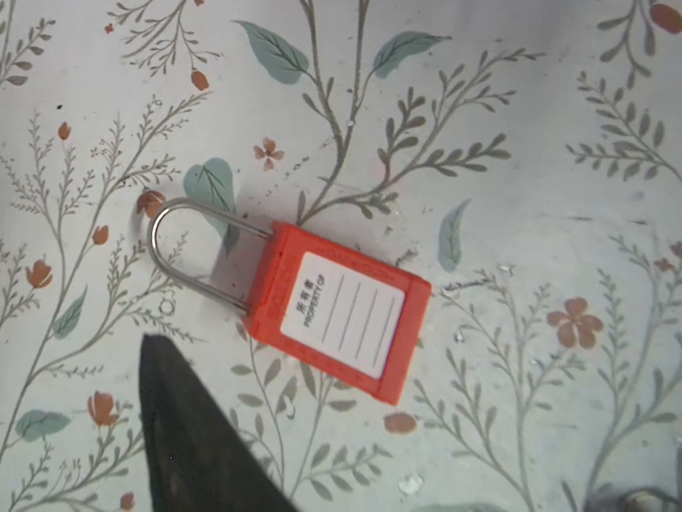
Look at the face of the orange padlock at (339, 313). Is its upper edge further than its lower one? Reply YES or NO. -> NO
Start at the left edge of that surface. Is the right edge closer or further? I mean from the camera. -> Further.
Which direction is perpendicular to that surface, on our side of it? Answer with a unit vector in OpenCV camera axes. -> x=0.29, y=0.10, z=-0.95
